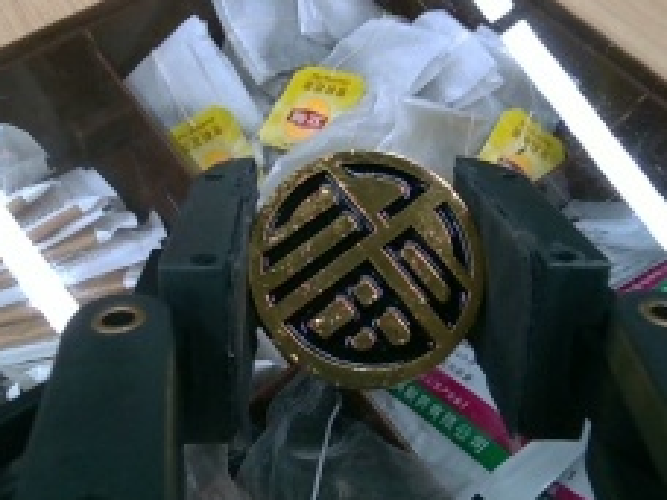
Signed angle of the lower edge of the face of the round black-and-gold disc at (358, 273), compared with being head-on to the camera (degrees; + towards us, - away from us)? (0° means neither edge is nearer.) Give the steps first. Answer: Normal (right, down, forward): [0.01, -0.24, -0.97]
Result: 12
